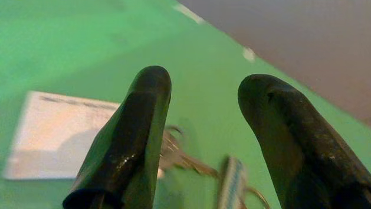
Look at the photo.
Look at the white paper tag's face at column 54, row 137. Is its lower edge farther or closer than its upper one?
Closer
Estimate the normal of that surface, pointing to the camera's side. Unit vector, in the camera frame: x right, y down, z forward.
x=0.45, y=-0.64, z=-0.62
